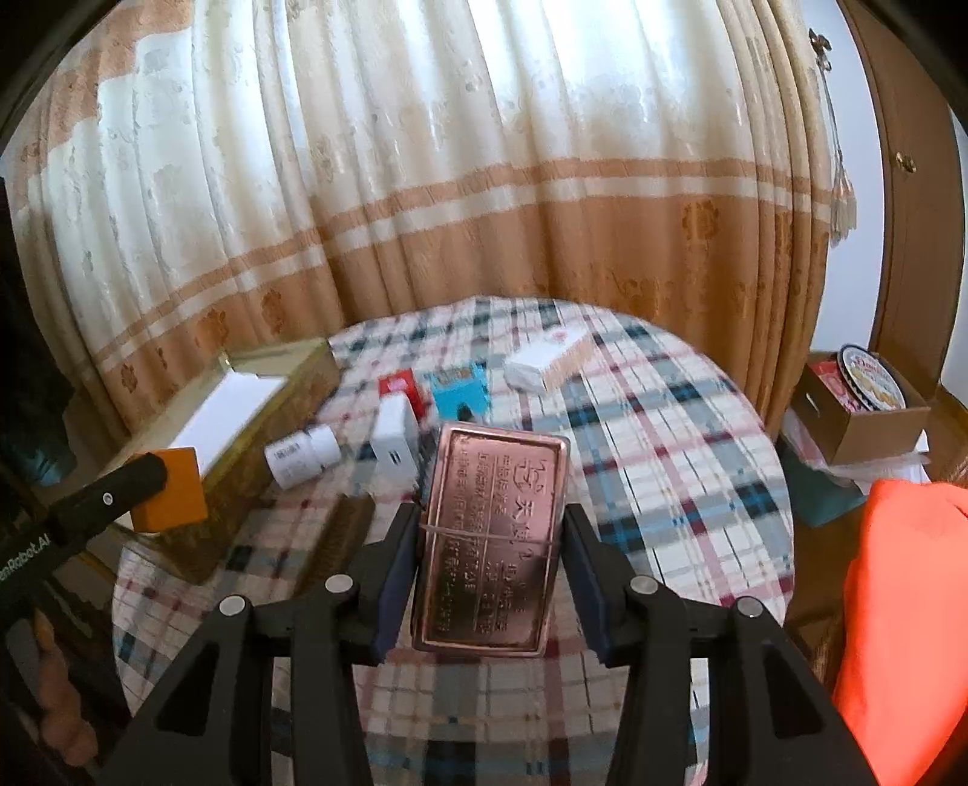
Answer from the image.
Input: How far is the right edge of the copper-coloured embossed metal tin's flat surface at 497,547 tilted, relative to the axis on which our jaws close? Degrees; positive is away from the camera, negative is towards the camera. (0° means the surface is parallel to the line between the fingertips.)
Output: 3
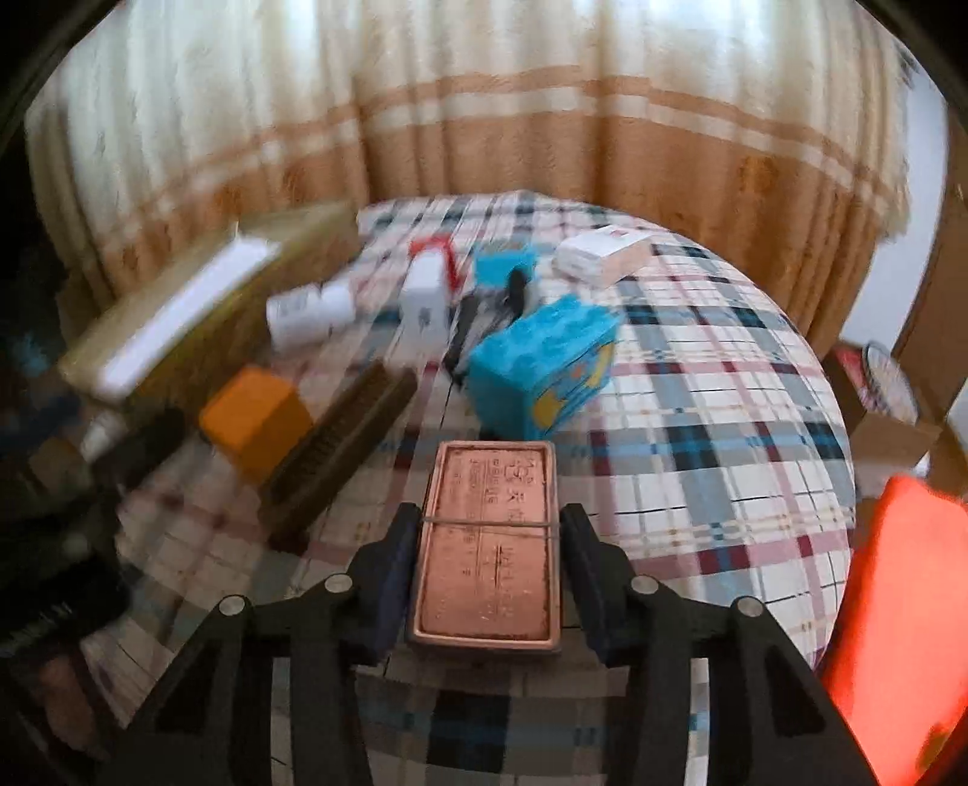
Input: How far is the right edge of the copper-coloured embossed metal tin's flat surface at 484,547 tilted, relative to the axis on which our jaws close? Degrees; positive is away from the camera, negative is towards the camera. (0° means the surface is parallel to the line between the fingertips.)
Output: -5
